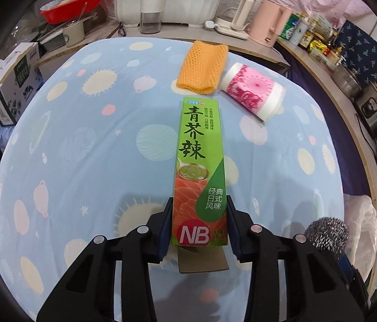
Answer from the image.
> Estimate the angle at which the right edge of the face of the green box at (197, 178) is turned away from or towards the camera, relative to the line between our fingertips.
7 degrees away from the camera
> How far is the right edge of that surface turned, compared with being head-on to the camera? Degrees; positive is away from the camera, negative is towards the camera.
8
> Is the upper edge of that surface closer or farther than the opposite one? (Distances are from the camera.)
Farther
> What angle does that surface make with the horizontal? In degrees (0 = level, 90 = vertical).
8 degrees
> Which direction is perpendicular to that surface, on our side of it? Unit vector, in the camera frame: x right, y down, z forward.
x=0.07, y=-0.50, z=-0.86
